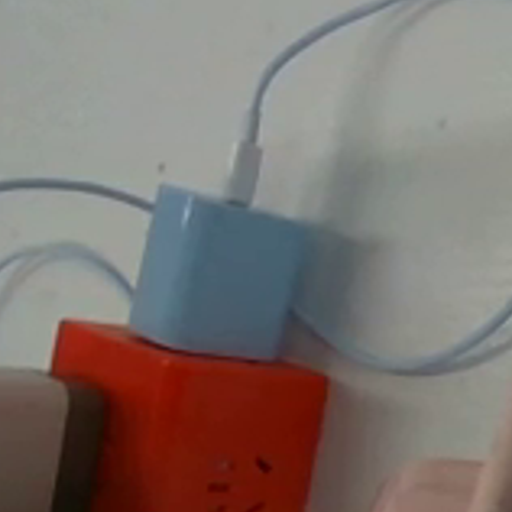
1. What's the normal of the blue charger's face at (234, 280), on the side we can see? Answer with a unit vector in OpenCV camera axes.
(0.56, 0.16, -0.81)
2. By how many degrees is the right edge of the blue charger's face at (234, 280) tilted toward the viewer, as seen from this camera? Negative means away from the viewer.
-34
